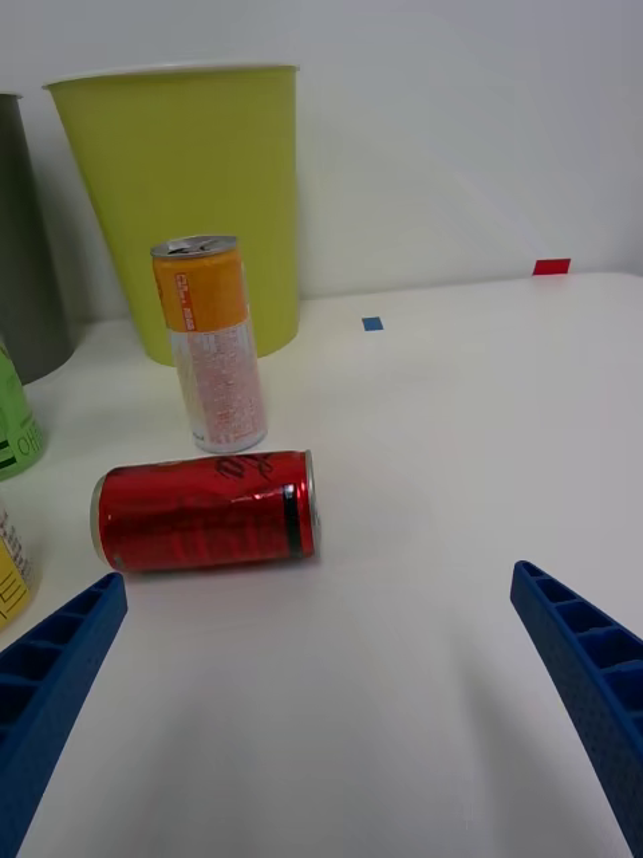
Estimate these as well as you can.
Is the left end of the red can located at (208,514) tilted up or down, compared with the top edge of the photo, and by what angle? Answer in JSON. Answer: {"direction": "down", "degrees": 7}
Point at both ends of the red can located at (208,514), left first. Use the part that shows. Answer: (90,528) and (316,502)
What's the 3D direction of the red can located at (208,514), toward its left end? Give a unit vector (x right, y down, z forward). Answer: (-0.99, 0.12, 0.02)
